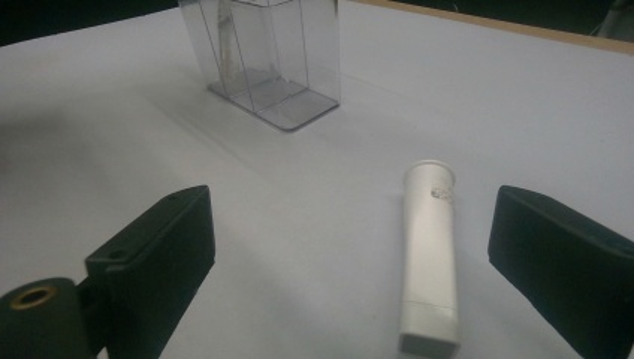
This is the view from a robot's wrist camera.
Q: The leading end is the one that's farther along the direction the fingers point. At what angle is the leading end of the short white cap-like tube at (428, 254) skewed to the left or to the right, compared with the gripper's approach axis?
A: right by 15 deg
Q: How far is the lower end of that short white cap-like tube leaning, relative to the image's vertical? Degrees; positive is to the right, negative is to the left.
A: 0
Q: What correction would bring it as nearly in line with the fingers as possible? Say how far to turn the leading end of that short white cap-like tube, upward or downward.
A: turn it down by 27 deg
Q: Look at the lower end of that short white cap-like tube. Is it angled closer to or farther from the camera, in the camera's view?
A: closer
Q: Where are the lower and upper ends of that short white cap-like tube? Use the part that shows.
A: (428, 358) and (428, 160)
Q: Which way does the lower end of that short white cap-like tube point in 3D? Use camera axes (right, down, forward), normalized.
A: (-0.24, 0.69, -0.69)
